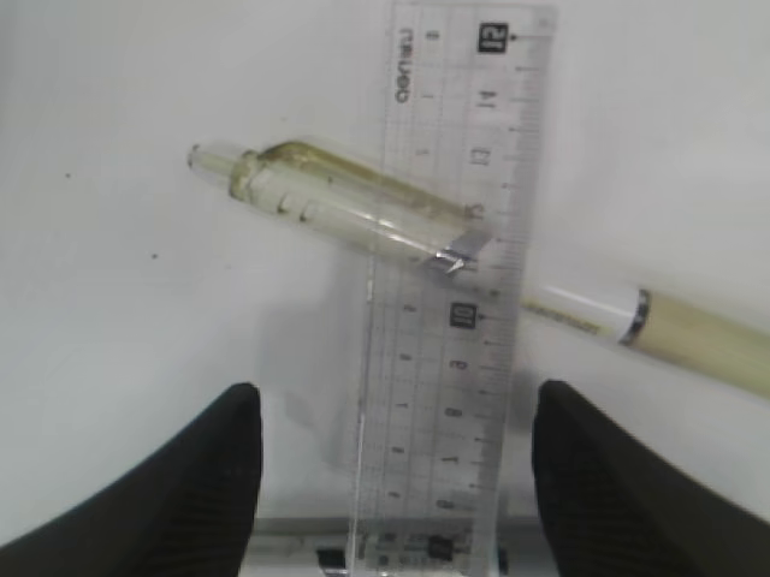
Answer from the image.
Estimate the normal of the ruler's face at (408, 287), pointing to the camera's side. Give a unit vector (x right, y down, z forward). (-0.21, 0.21, -0.96)
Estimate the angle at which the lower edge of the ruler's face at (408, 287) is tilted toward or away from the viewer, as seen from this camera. away from the viewer by 12 deg
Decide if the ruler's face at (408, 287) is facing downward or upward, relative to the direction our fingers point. upward
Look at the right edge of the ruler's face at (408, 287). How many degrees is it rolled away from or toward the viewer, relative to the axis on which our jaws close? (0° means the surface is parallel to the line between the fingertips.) toward the viewer by 12 deg
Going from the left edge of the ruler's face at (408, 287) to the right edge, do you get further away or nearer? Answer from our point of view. nearer
